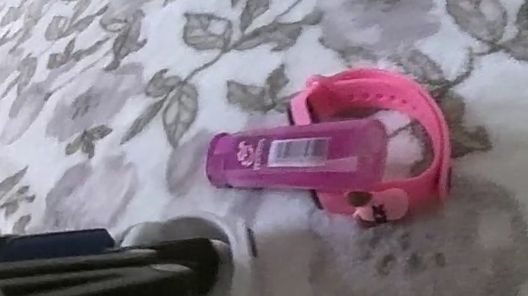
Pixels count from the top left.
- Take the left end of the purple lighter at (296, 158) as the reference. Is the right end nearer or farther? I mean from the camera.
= Nearer
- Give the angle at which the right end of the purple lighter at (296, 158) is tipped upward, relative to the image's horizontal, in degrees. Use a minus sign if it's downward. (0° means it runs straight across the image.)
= 2
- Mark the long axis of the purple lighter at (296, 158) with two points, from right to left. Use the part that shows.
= (387, 156) and (206, 163)
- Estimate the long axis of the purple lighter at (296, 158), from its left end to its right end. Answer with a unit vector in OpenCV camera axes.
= [0.62, -0.03, -0.78]
